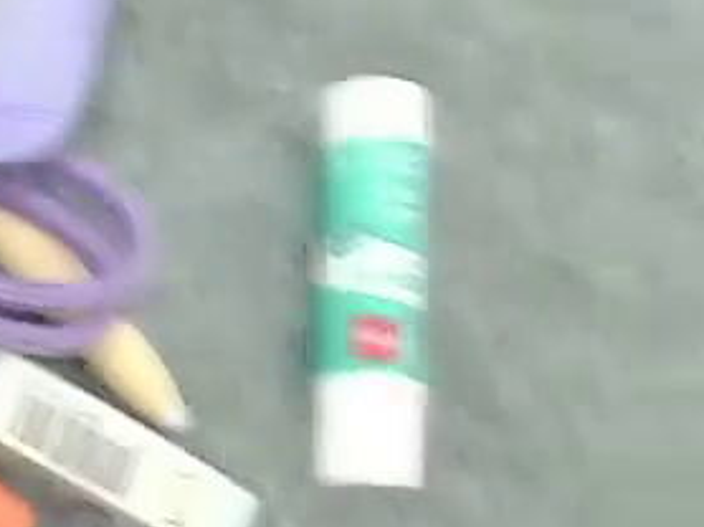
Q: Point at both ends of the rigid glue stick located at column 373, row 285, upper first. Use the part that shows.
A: column 374, row 75 and column 372, row 484
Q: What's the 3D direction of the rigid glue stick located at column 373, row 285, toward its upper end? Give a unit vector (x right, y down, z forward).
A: [-0.03, -0.96, 0.28]
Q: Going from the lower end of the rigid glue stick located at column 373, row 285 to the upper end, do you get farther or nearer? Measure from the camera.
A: farther
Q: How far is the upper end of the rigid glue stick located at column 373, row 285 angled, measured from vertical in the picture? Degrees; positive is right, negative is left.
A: 0
